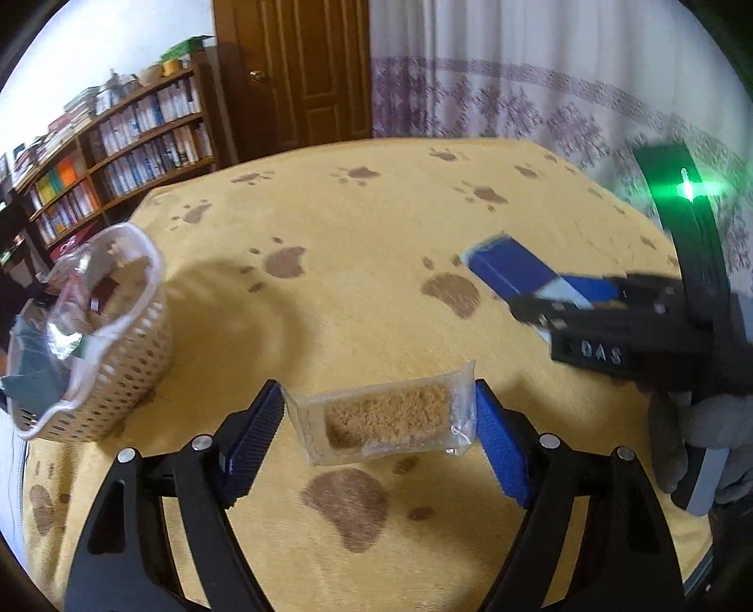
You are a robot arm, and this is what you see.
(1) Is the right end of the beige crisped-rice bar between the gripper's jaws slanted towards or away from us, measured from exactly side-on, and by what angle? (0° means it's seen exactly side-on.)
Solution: Away from us by 4°.
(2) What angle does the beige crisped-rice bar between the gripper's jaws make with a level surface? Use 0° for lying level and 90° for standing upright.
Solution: 0°.
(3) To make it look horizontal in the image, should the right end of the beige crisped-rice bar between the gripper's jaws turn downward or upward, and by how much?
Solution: Turn it downward by 7°.
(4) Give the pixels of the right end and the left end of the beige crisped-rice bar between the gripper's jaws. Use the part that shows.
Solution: (453, 410) and (325, 426)
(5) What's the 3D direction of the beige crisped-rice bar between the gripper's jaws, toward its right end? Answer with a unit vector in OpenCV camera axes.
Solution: x=0.99, y=-0.10, z=0.06
